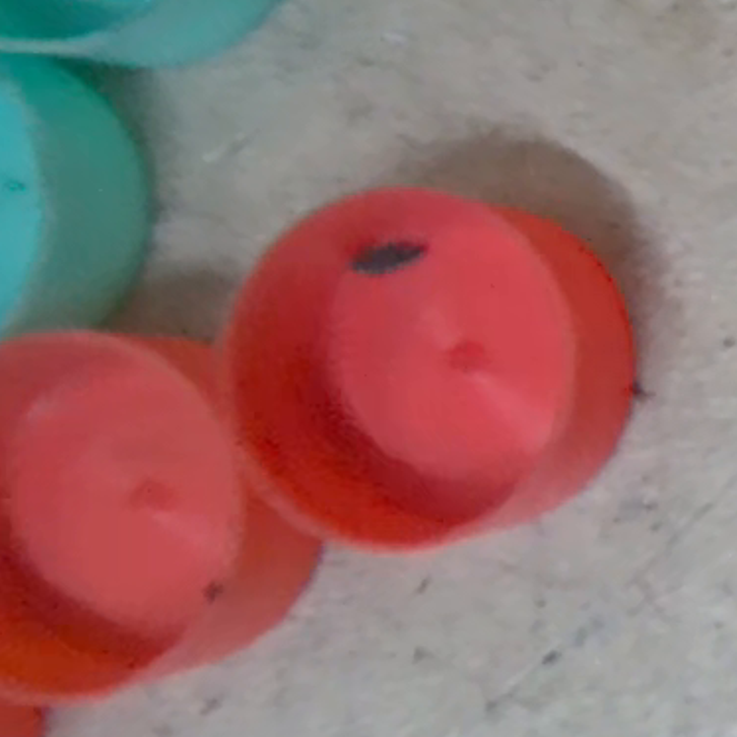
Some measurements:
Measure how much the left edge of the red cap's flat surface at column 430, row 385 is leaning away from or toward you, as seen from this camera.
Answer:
away by 38 degrees
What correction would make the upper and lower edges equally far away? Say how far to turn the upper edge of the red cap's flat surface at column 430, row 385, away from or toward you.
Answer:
turn it away from me by 3 degrees
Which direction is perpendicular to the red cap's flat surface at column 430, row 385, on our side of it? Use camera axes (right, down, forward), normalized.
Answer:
x=-0.64, y=0.04, z=-0.77
